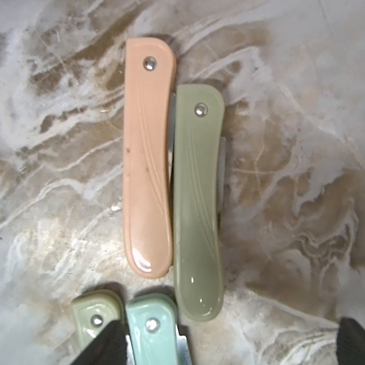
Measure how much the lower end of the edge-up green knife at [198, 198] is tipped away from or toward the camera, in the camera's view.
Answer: Away by 8°
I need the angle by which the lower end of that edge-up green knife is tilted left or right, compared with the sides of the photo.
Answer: 0°
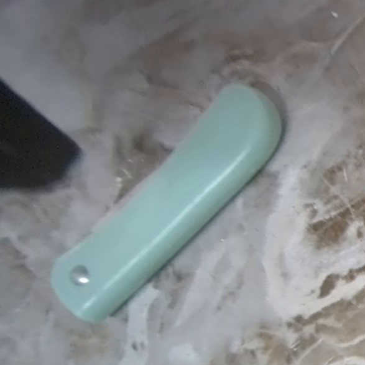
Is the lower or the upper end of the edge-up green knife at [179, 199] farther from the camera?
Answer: Lower
